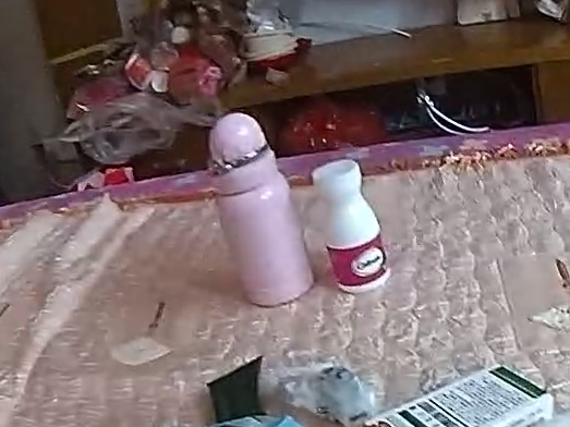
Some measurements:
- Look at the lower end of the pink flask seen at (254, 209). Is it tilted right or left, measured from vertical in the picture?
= Right.
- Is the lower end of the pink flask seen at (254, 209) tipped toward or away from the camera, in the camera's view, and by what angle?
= 18 deg away.
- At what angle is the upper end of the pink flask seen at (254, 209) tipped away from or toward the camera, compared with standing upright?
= 3 deg away.
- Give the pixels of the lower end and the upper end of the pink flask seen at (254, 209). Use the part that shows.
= (284, 302) and (227, 114)
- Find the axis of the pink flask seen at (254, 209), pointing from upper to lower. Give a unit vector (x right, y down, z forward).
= (0.27, 0.91, 0.32)
